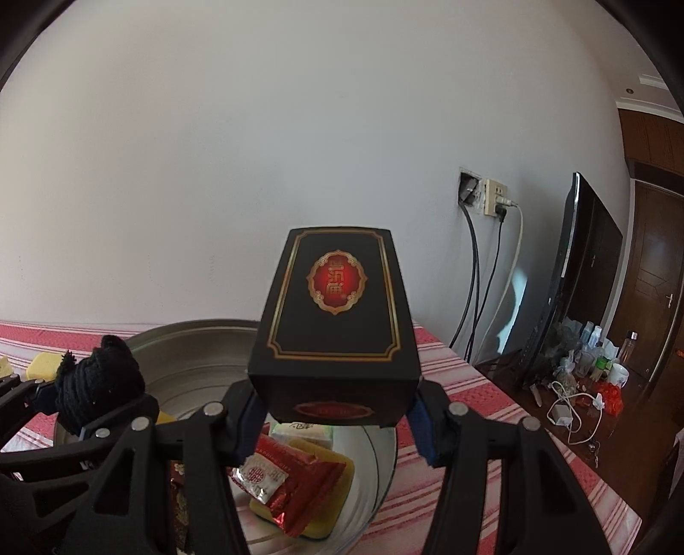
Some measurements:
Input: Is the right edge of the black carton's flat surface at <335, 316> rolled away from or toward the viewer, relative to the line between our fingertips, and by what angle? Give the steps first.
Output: Normal (right, down, forward): (0.02, -0.70, -0.71)
Line between the fingertips: (1.00, 0.00, 0.03)
Result: 0 degrees
